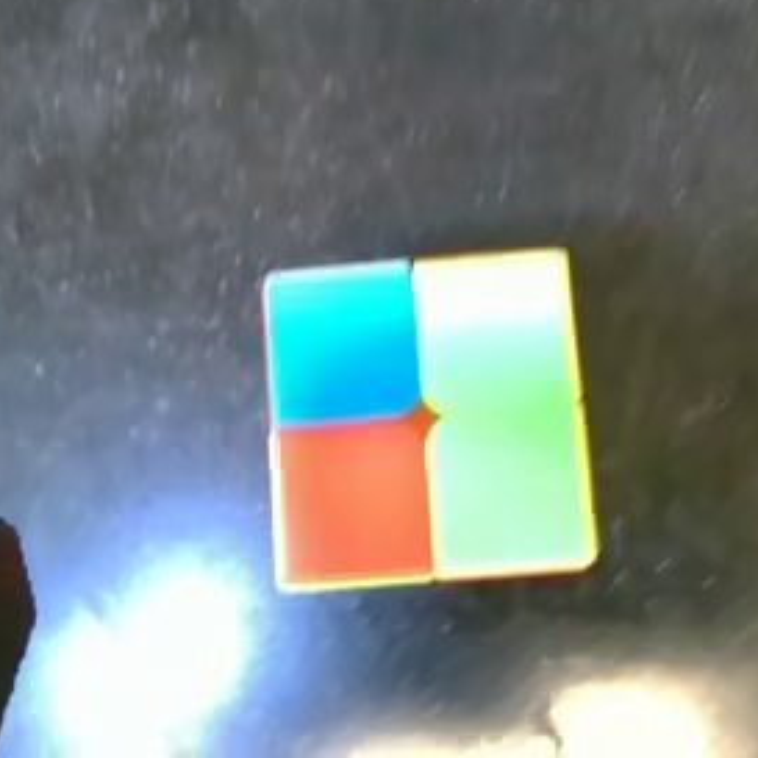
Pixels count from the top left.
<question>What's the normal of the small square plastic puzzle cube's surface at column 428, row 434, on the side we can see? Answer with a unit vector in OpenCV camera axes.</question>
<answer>x=-0.15, y=-0.07, z=-0.99</answer>
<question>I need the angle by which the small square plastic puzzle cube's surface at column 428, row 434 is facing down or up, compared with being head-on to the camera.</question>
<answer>0 degrees</answer>
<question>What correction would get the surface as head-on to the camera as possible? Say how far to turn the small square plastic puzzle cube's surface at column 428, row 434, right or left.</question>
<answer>Turn it 6 degrees right</answer>
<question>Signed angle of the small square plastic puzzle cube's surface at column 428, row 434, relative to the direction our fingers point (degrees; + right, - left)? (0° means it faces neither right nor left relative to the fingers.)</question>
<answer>-5</answer>
